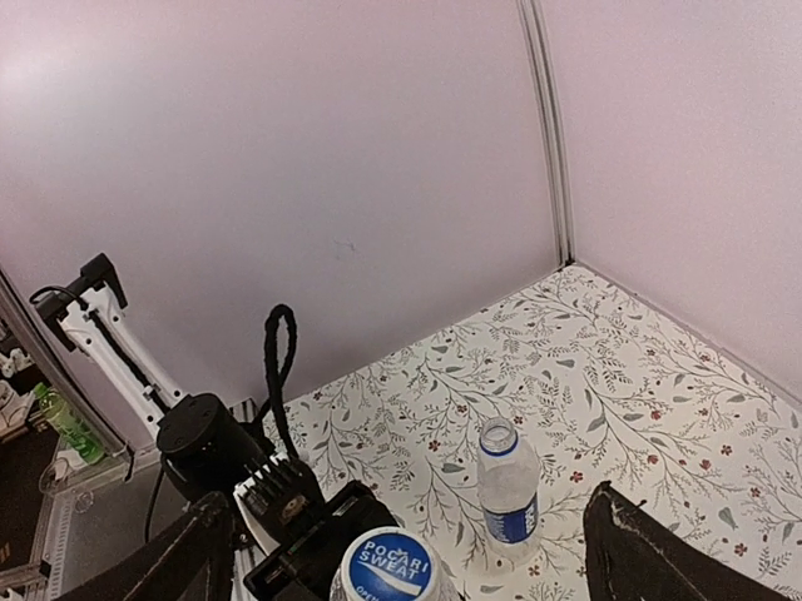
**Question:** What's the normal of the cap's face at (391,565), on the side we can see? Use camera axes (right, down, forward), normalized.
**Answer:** x=-0.01, y=-0.65, z=-0.76

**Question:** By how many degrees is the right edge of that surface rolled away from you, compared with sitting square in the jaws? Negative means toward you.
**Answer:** 1

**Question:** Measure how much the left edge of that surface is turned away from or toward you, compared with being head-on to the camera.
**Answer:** away from me by 2 degrees

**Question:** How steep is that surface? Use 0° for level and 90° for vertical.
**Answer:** 21 degrees

